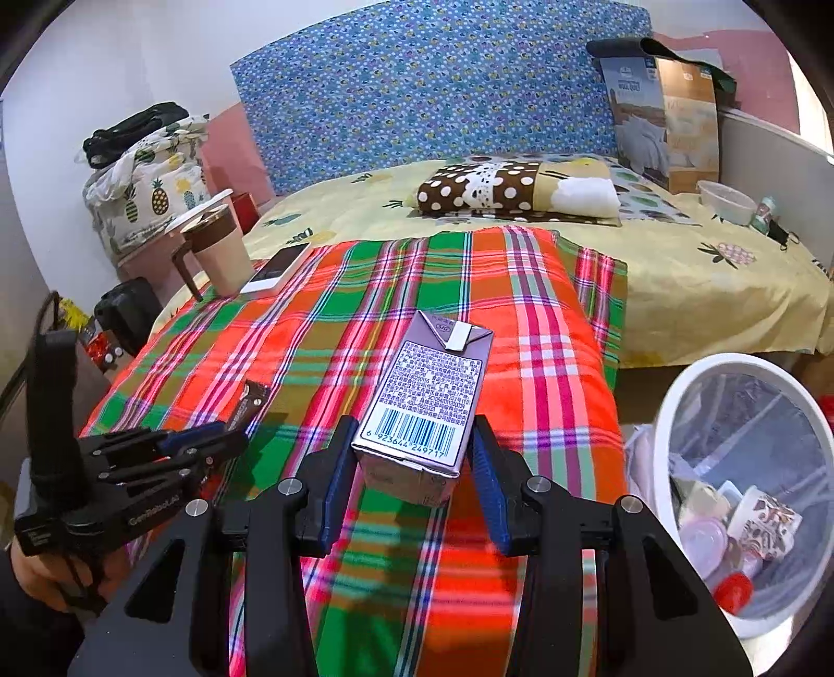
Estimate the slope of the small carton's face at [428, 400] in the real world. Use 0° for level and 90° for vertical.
14°.
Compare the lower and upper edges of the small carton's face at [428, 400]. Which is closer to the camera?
The lower edge.
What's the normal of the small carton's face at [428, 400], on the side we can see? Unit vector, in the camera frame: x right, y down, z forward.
x=0.02, y=-0.68, z=-0.74
